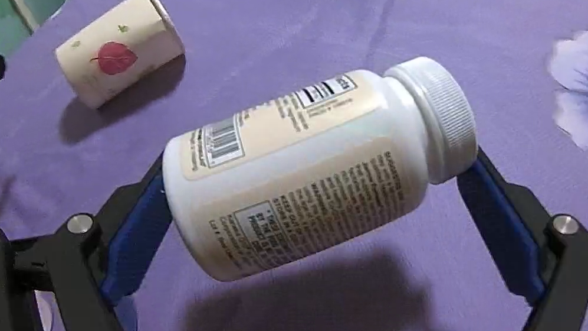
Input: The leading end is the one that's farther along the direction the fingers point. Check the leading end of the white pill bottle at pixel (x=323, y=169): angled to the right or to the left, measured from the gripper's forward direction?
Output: to the right
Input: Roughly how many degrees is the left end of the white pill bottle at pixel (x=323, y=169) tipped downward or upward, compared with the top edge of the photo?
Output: 23 degrees downward
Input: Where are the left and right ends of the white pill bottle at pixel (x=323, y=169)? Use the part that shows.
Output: (x=175, y=225) and (x=467, y=99)
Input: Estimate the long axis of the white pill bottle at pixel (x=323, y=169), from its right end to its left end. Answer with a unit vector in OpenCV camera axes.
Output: x=-0.92, y=0.39, z=-0.01
